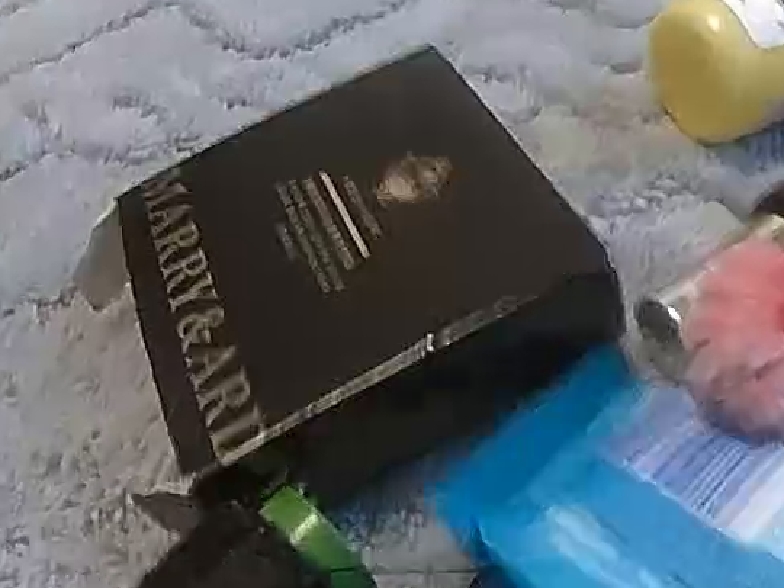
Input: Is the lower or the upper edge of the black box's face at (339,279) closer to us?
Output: lower
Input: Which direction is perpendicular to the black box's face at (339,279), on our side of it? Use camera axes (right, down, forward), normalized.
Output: [-0.24, -0.64, -0.73]
